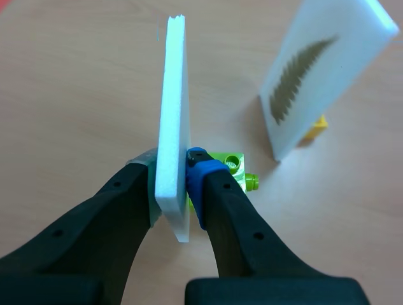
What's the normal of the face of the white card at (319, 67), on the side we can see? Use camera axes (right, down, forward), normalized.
x=-0.99, y=0.05, z=-0.16
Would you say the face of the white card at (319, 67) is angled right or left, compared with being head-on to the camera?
left
